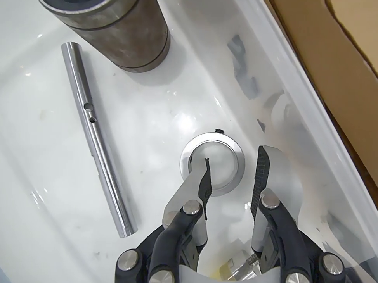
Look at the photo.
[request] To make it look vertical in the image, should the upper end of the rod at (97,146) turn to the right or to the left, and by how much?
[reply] Turn it 17° right
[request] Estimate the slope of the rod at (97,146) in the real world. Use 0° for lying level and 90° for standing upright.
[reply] 1°
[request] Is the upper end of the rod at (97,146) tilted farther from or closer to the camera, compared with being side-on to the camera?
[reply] Farther
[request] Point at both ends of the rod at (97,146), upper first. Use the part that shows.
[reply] (68,42) and (127,236)
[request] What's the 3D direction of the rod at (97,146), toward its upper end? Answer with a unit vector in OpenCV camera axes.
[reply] (-0.26, -0.96, 0.08)
